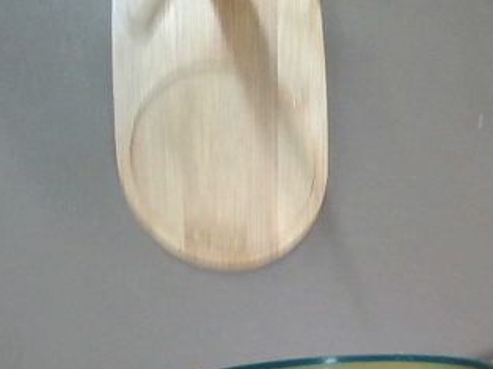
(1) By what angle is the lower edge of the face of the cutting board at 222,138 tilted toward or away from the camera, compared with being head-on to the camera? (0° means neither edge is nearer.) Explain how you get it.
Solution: Normal (right, down, forward): x=0.08, y=-0.04, z=-1.00
Result: 6° toward the camera.
